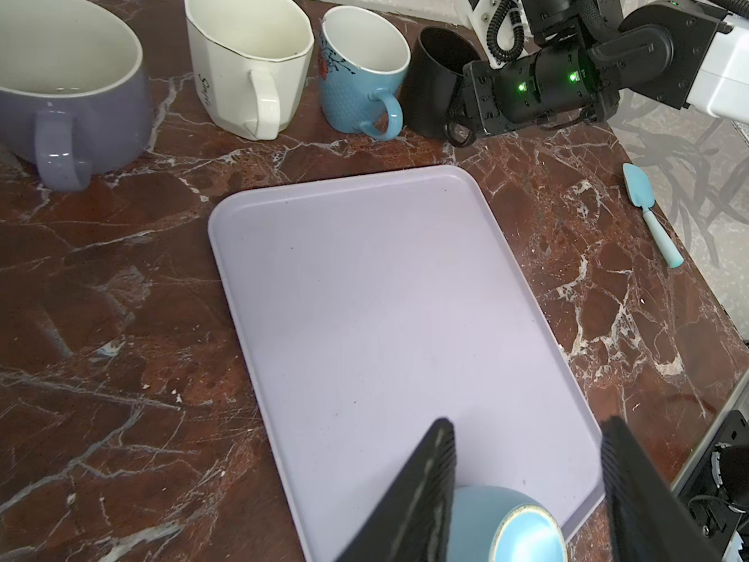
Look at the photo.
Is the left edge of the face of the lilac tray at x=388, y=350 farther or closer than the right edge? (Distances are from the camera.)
closer
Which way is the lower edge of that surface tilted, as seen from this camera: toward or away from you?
toward
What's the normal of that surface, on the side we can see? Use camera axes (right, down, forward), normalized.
x=0.22, y=-0.38, z=-0.90
